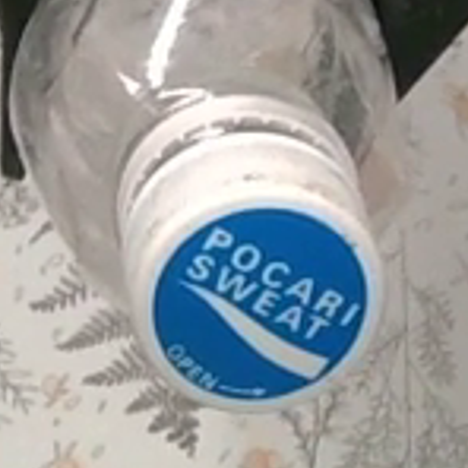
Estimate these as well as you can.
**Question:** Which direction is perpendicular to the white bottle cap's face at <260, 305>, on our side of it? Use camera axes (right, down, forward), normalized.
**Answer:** x=0.13, y=0.42, z=-0.90

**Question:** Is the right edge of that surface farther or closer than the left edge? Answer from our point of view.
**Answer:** farther

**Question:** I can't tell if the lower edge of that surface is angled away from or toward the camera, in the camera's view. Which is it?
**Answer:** away

